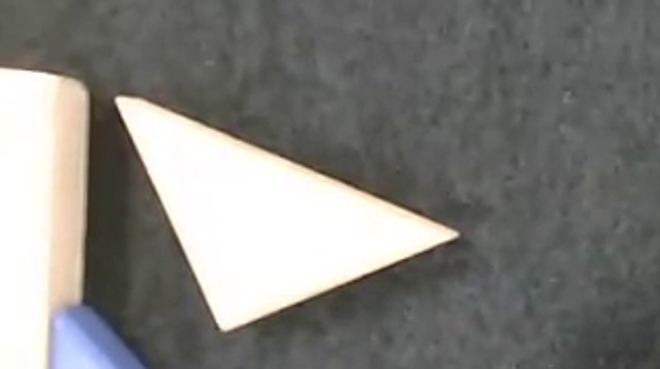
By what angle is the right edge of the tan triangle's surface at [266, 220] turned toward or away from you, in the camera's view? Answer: Toward by 19 deg.
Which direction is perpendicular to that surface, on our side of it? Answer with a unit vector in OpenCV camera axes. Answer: (-0.26, -0.02, -0.97)
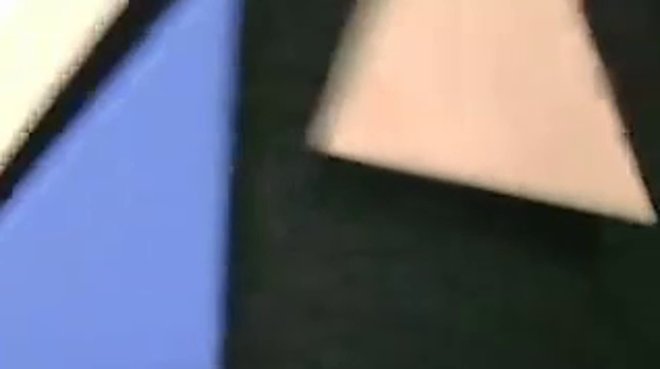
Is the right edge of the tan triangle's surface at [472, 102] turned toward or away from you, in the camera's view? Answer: Away.
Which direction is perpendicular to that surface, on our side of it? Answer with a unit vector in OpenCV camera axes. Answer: (0.32, 0.09, -0.94)
